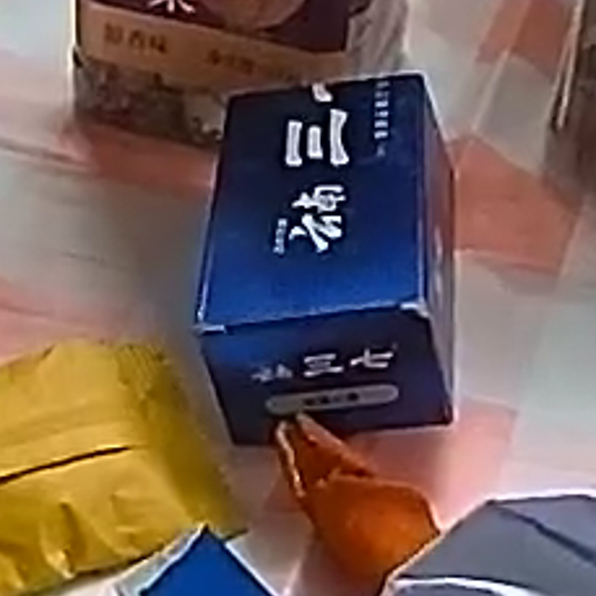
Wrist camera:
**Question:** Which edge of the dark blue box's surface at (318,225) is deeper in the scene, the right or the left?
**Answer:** left

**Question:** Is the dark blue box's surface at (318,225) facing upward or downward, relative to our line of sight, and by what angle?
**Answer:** 53° up

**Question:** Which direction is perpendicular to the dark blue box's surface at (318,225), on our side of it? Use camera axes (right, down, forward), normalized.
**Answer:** (-0.16, -0.77, -0.62)

